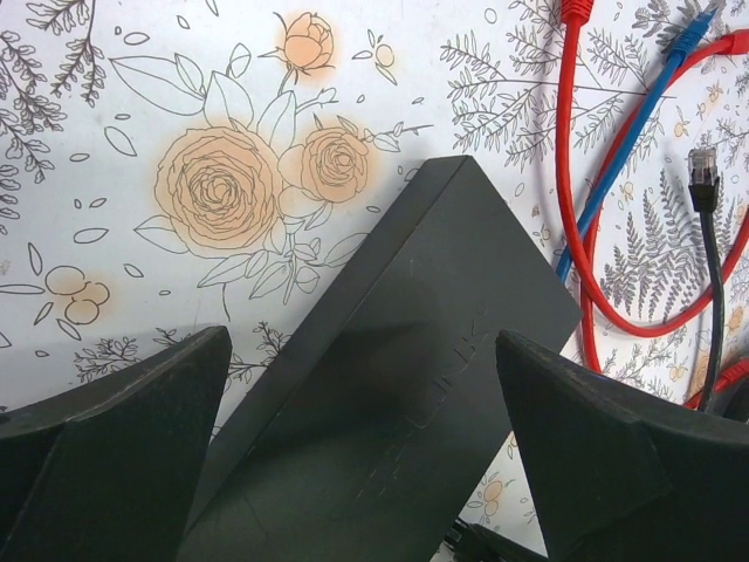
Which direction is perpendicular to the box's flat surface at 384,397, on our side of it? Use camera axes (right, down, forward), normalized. x=0.50, y=0.18, z=-0.85
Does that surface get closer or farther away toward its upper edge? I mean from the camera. Closer.
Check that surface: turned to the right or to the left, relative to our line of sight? Right.
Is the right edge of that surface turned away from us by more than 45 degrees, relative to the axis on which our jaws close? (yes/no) No.
